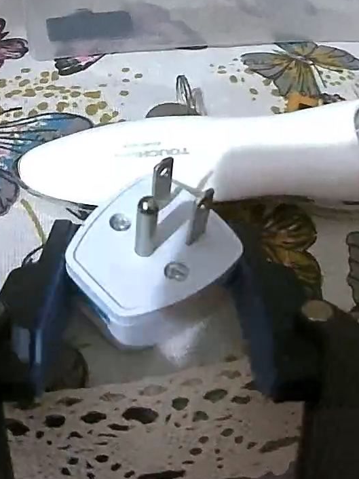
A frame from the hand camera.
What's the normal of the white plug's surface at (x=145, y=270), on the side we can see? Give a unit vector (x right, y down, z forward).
x=0.05, y=-0.62, z=-0.78
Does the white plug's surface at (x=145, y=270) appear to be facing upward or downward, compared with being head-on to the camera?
Up.
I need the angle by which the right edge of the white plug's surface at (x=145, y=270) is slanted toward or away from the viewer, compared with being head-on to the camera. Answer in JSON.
{"direction": "none", "degrees": 0}
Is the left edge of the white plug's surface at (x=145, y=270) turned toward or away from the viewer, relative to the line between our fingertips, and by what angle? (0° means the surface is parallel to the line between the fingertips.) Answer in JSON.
{"direction": "none", "degrees": 0}
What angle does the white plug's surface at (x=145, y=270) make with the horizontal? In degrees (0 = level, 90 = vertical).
8 degrees.
